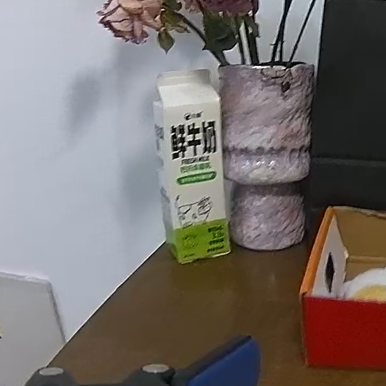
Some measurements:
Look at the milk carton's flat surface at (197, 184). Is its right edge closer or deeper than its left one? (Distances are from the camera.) Deeper.
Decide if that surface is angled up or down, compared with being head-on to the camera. Down.
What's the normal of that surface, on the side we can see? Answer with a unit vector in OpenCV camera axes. x=0.25, y=0.24, z=-0.94
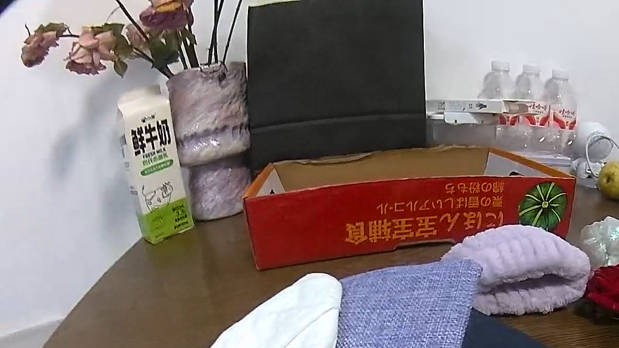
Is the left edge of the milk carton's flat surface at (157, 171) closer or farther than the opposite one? Closer.
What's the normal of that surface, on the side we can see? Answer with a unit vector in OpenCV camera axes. x=0.58, y=0.04, z=-0.81
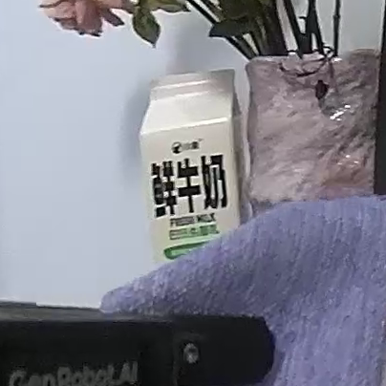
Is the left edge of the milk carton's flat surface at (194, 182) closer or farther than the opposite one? Farther.
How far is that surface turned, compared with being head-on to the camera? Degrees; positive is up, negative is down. -6
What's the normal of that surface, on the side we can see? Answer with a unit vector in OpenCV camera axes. x=-0.19, y=0.12, z=-0.97
